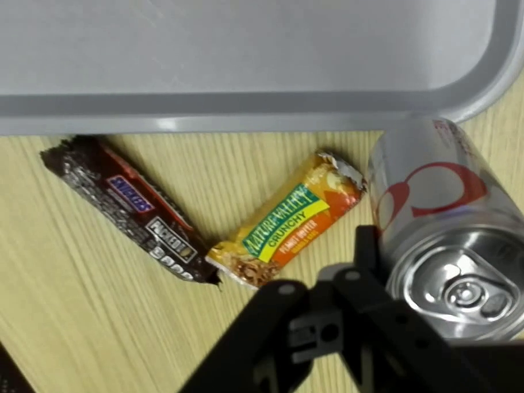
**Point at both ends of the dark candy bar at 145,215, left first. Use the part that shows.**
61,138 and 218,281

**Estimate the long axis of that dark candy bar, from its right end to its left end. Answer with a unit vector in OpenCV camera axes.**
[-0.64, -0.73, -0.24]

